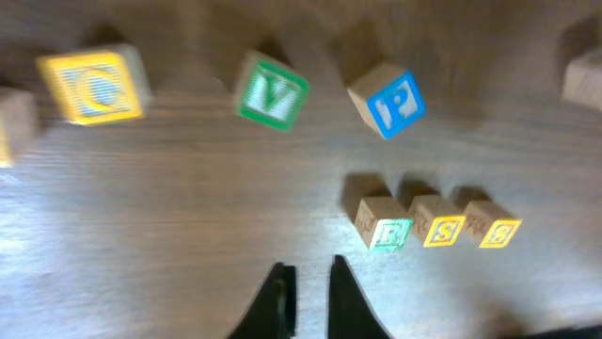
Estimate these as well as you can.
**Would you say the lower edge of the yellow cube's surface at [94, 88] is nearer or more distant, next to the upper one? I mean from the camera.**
More distant.

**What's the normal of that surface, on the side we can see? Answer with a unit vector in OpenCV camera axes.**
[0.25, 0.47, -0.85]

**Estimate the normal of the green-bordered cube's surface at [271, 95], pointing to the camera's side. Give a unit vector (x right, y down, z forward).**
[0.23, 0.48, -0.85]

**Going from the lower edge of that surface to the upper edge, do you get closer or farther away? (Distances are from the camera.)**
Closer.

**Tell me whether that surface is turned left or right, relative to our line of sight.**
Right.

